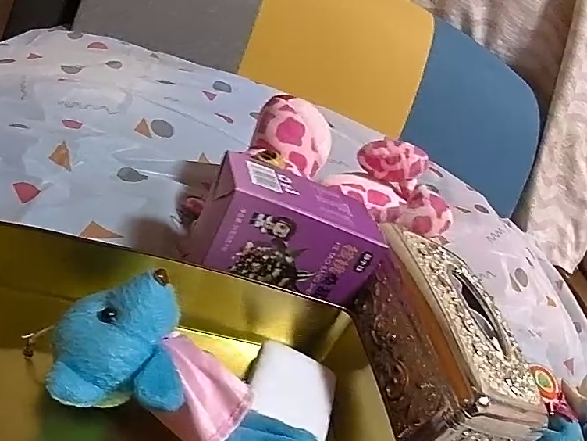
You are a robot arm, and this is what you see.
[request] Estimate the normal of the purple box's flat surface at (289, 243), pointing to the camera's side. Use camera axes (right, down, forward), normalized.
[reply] (0.20, 0.48, -0.85)
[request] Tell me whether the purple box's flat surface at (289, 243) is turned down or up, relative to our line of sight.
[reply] down
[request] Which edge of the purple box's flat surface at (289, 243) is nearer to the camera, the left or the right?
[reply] left
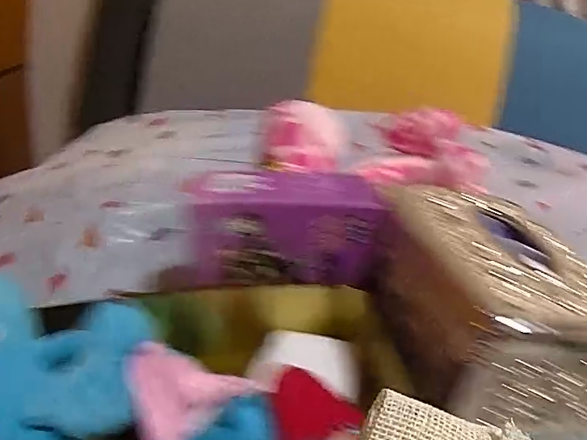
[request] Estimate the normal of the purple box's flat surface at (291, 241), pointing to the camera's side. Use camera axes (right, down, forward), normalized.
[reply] (0.07, 0.33, -0.94)
